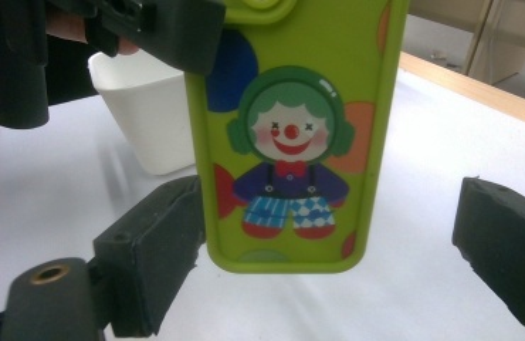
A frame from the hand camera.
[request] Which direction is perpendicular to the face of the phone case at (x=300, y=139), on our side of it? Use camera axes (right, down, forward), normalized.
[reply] (-0.09, 0.39, -0.92)
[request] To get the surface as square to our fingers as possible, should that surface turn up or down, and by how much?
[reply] Turn it up by 5°
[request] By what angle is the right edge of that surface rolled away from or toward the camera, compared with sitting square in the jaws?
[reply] Away from the camera by 1°
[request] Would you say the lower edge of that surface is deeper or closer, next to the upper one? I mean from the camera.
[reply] Deeper
